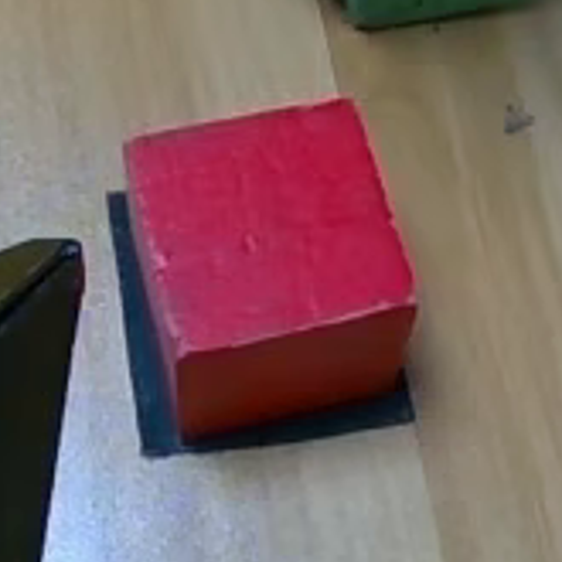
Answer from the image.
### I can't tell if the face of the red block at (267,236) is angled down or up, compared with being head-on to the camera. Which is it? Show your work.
Normal (right, down, forward): x=0.03, y=-0.42, z=-0.91
Result: Up.

